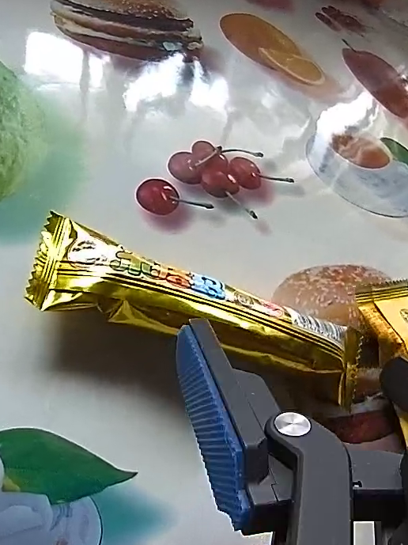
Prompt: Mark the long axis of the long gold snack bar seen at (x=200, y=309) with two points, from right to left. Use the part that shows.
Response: (x=364, y=365) and (x=35, y=248)

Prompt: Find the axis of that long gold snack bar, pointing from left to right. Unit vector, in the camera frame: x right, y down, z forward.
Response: x=0.88, y=0.34, z=0.33

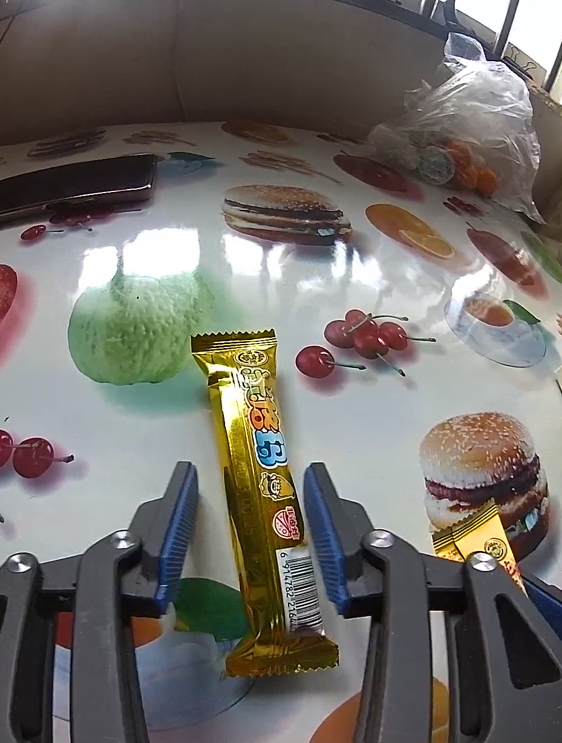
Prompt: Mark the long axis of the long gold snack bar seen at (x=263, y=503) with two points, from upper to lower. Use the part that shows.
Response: (x=229, y=330) and (x=297, y=674)

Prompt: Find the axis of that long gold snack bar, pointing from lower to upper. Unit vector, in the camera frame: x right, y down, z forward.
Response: x=-0.22, y=-0.84, z=0.50

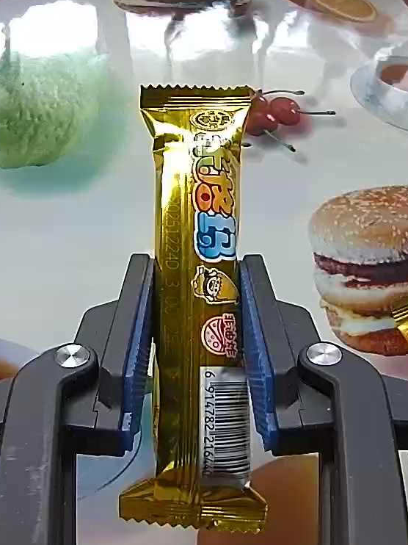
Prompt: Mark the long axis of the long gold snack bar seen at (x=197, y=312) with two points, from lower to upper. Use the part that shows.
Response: (x=198, y=533) and (x=194, y=86)

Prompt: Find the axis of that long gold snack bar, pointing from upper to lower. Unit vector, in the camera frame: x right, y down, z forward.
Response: x=0.02, y=0.98, z=-0.21

